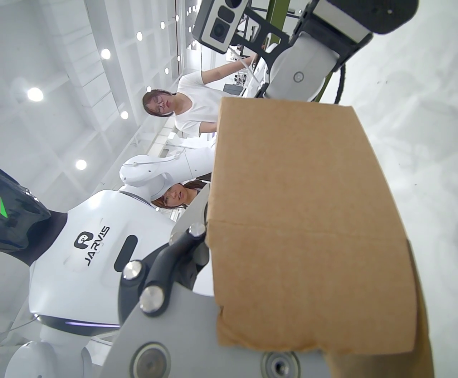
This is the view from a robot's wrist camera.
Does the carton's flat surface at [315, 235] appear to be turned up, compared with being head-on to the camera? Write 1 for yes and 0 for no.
1
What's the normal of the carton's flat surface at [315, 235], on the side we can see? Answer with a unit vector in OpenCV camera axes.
[0.06, -0.45, -0.89]
